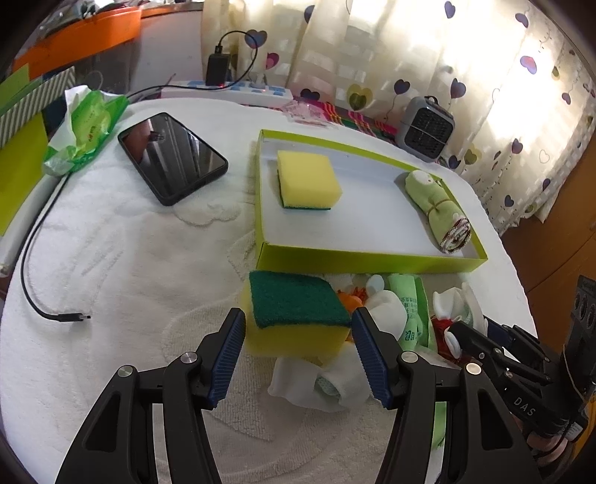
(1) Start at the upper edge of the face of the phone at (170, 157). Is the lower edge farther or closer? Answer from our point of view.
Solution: closer
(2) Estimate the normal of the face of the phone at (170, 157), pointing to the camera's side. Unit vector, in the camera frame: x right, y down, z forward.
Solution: x=0.24, y=-0.50, z=-0.83
